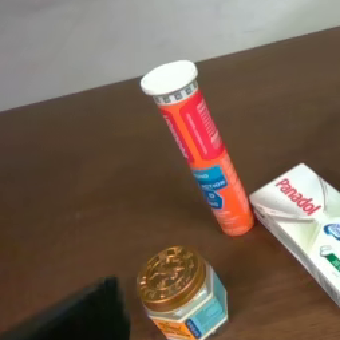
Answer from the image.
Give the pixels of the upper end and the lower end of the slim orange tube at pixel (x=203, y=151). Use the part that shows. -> (x=162, y=64) and (x=243, y=233)
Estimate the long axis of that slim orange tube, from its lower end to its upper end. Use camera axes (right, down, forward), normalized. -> [-0.38, -0.72, -0.58]
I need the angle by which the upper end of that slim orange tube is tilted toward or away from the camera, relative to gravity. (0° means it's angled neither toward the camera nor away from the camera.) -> toward by 3 deg
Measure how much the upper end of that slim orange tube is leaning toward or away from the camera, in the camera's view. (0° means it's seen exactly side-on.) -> toward by 37 deg
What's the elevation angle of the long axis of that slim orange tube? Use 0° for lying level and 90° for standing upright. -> 87 deg
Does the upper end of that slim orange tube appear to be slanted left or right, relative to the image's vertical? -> left
